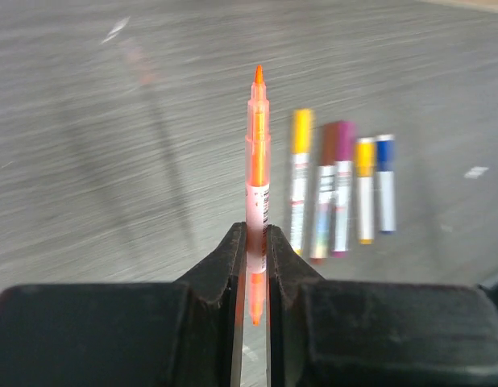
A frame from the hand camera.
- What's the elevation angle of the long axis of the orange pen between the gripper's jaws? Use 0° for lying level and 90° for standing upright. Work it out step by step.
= Ends: upper [259, 65]; lower [256, 325]
Axis, lower to upper (right, down, forward): x=0.00, y=-0.89, z=-0.46
Up: x=0.37, y=0.03, z=-0.93
Result: 23 degrees
